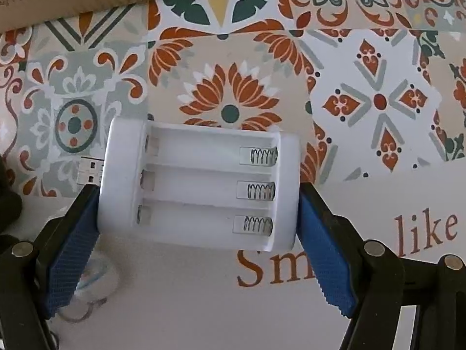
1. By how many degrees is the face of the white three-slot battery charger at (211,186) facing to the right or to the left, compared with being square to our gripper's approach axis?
1° to the left
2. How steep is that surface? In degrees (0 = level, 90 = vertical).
5°
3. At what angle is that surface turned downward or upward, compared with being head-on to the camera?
4° upward
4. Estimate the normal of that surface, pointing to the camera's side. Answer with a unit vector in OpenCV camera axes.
(0.10, -0.10, -0.99)
